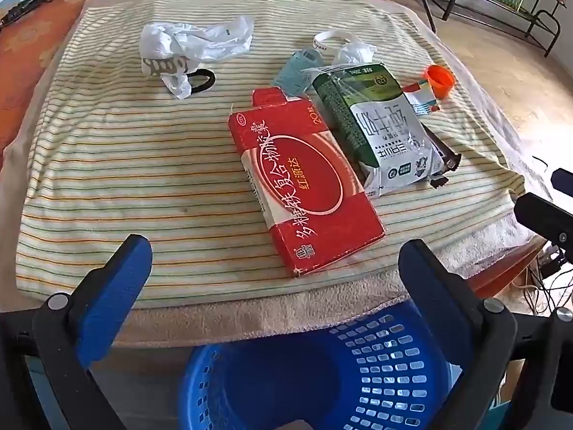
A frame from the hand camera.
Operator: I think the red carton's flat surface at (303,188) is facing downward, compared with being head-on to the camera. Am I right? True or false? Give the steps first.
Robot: Normal (right, down, forward): x=0.19, y=-0.32, z=-0.93
Result: False
